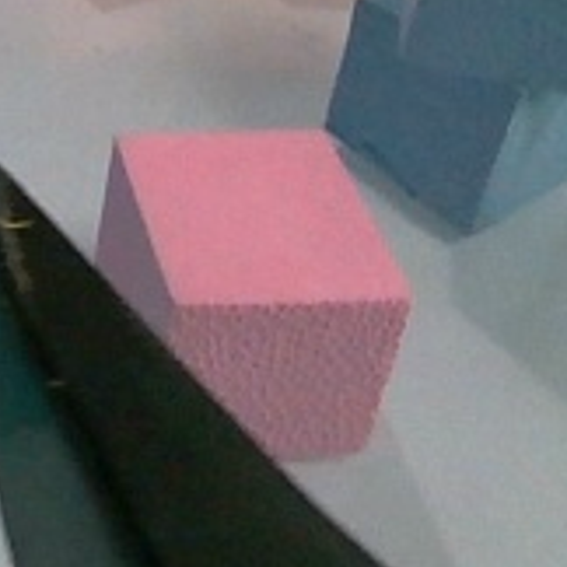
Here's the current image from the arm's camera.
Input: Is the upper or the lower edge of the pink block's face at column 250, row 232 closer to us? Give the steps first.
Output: Normal (right, down, forward): x=0.21, y=-0.69, z=-0.69
Result: The lower edge.
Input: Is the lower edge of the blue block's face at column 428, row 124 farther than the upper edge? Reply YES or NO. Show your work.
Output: Normal (right, down, forward): x=-0.72, y=0.38, z=-0.58
Result: YES
